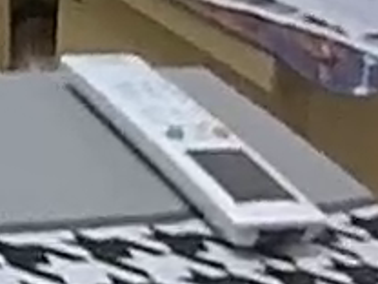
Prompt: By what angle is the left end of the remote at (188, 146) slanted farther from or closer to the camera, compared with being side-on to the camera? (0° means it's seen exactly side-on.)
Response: 51° farther from the camera.

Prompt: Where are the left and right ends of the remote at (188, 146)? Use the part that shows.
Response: (68, 46) and (302, 251)

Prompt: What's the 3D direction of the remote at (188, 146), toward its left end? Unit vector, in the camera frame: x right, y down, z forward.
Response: [-0.50, -0.39, 0.77]

